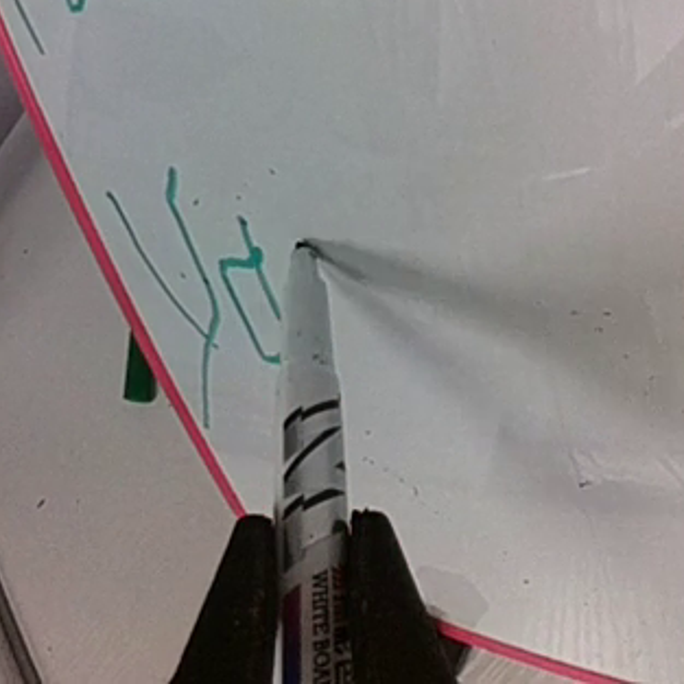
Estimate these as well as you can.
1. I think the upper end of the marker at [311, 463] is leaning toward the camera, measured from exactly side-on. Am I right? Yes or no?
No
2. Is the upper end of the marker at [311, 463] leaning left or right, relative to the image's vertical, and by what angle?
1° left
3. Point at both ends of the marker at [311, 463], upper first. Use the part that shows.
[307, 243] and [317, 683]
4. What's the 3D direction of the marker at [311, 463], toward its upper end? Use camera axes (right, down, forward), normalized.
x=-0.05, y=-0.70, z=0.71
